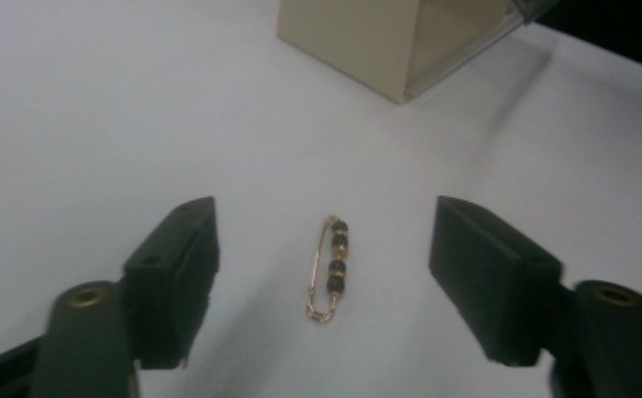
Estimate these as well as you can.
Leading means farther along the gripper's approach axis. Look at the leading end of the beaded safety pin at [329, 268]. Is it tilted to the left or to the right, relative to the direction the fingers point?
to the right

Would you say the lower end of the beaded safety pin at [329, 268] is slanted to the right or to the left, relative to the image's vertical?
to the left

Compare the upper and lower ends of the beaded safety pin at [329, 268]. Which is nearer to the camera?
the lower end

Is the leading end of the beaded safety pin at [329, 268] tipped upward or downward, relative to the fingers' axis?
upward

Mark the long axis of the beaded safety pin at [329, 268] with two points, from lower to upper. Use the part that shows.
[318, 322] and [339, 217]

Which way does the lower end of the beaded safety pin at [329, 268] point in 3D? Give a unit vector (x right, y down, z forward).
(-0.18, 0.72, -0.67)

